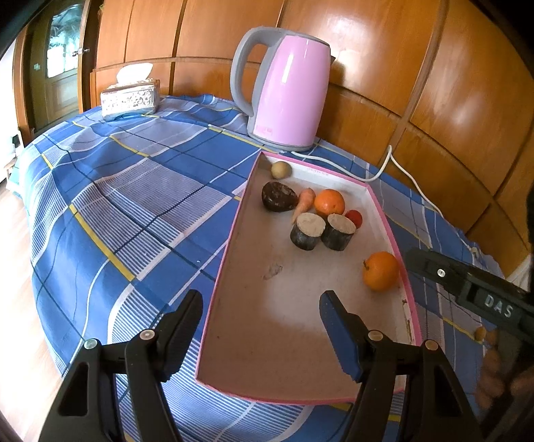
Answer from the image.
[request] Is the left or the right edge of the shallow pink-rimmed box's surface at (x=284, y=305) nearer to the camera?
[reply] the left edge
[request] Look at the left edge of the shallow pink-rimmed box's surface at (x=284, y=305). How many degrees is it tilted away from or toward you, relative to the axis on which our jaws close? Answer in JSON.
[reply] {"direction": "toward", "degrees": 11}
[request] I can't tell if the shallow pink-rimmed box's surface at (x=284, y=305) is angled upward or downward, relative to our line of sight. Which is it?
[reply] up
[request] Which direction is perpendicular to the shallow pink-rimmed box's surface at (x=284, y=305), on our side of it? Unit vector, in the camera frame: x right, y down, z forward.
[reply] (0.22, -0.71, -0.67)
